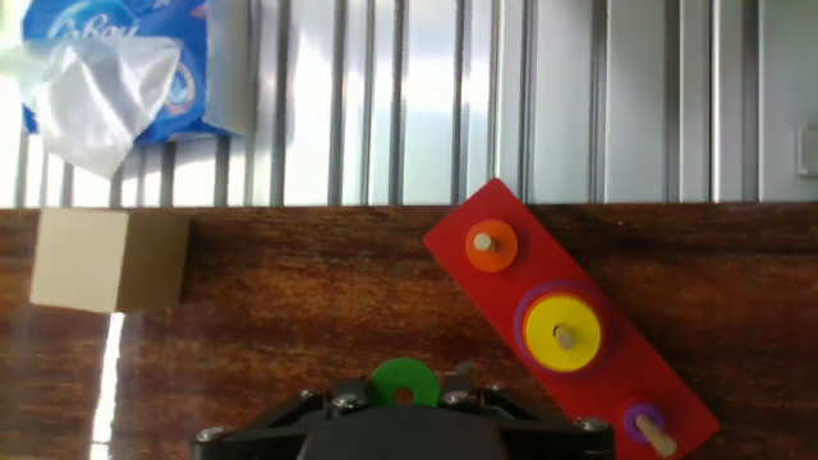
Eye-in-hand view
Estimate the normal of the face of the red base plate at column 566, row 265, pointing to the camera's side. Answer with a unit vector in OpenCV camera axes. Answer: (-0.21, -0.02, -0.98)
